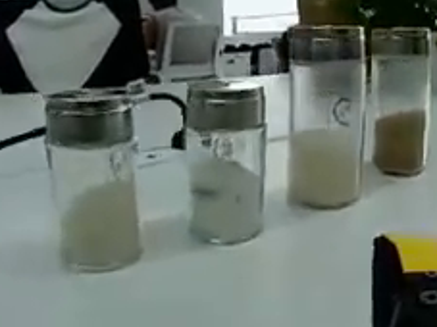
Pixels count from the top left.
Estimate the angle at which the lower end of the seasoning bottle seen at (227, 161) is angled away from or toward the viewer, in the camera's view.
away from the viewer by 16 deg
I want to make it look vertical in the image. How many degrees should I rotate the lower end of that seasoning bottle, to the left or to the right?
turn it to the right by 1 deg
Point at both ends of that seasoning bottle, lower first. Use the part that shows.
(225, 243) and (227, 79)
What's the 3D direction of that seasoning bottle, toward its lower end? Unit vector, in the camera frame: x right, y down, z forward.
[0.00, 0.96, 0.27]
